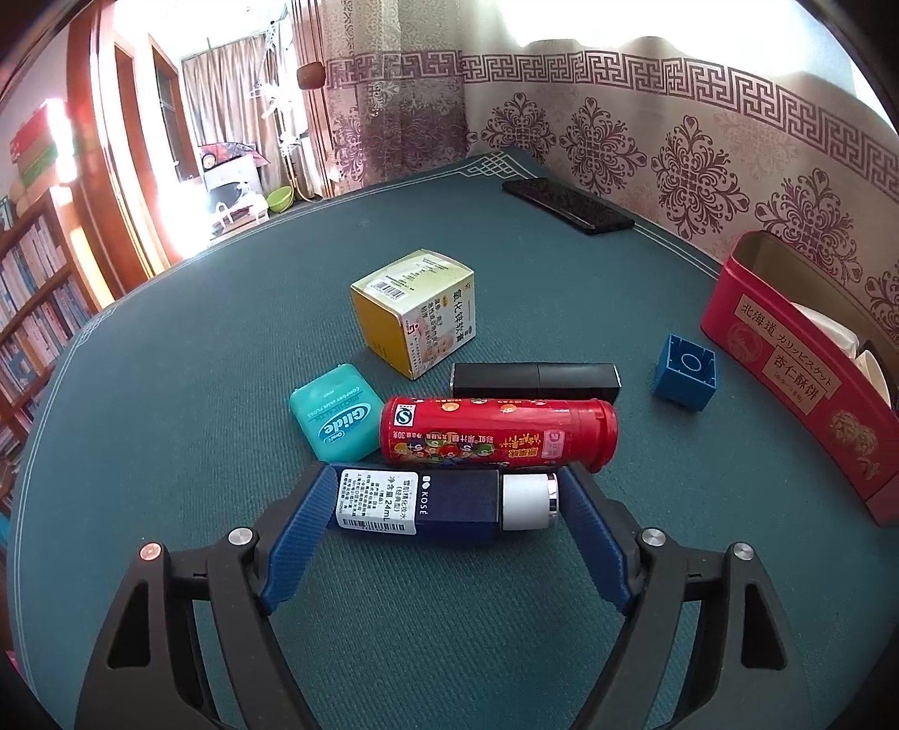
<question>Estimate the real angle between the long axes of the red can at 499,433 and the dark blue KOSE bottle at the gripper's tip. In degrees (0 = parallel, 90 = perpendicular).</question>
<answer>2 deg</answer>
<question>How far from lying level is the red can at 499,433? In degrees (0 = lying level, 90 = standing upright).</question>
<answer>0 deg</answer>
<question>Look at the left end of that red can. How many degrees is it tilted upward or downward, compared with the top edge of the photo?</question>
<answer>0 deg</answer>
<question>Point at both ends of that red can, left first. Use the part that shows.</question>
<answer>380,431 and 617,430</answer>
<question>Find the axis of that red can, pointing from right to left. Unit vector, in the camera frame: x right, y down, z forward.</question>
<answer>(-1.00, 0.00, 0.07)</answer>
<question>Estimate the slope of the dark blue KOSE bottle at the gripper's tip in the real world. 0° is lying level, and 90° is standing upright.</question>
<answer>1 deg</answer>
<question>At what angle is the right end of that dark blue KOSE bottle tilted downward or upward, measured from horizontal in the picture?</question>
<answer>downward by 3 deg</answer>
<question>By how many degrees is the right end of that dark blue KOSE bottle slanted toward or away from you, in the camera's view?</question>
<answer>toward me by 7 deg</answer>
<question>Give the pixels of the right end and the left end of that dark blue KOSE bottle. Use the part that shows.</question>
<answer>558,506 and 328,495</answer>
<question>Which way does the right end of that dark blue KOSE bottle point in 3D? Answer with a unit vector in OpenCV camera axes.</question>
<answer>(0.99, 0.00, -0.11)</answer>
